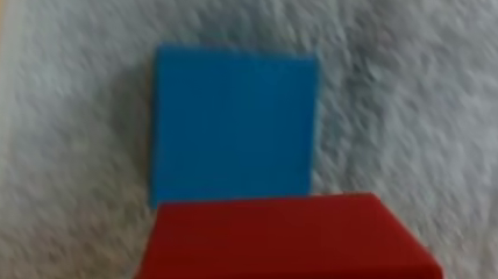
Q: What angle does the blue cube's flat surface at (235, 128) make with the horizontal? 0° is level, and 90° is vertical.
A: 1 deg
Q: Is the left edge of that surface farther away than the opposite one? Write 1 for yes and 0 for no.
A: 0
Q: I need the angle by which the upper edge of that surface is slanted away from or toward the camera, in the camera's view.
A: 3 deg toward the camera
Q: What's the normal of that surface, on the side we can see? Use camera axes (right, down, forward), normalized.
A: [0.16, 0.06, -0.99]
